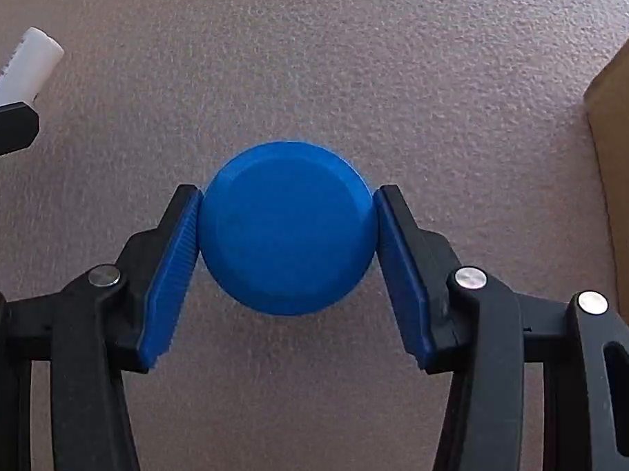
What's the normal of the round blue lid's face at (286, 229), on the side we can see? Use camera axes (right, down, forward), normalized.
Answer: [0.03, -0.05, -1.00]
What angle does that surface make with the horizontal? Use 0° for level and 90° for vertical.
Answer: 8 deg
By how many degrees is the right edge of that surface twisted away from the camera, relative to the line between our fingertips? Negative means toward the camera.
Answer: -2
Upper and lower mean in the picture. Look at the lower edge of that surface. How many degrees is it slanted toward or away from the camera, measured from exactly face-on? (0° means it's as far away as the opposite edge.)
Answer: Toward by 4 deg
